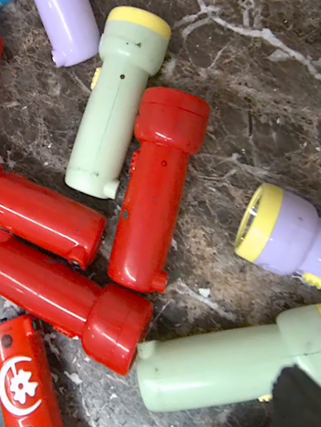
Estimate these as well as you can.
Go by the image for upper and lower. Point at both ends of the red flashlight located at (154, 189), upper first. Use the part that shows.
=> (179, 91) and (130, 288)
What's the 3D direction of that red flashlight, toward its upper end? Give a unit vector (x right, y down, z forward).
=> x=0.27, y=-0.96, z=-0.05
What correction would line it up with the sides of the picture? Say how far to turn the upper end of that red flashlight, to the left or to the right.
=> Turn it 14 degrees left
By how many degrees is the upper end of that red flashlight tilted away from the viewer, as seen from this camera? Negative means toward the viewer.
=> 0
